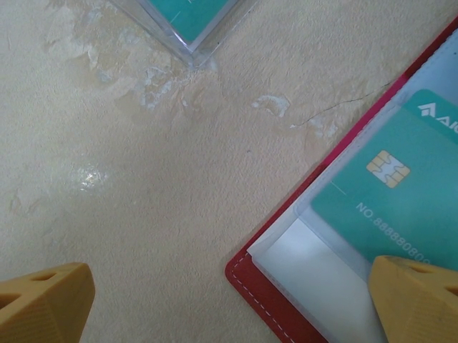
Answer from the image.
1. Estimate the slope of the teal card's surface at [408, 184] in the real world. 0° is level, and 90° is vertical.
8°
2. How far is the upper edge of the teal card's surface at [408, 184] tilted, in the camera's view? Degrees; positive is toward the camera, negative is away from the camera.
-3
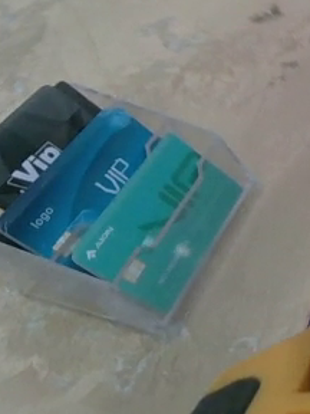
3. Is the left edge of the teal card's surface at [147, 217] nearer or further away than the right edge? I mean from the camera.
Nearer
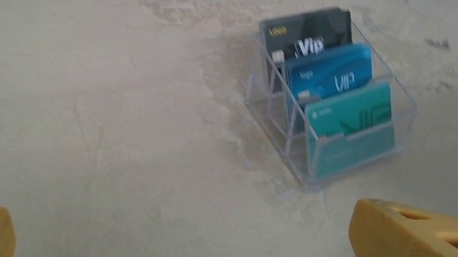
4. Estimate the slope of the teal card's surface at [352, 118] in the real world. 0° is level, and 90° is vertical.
44°
